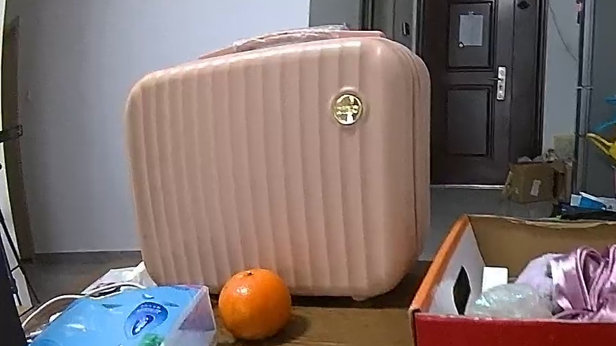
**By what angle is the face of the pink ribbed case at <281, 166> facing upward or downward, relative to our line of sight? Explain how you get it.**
Normal (right, down, forward): [-0.38, 0.16, -0.91]
Result: 10° down

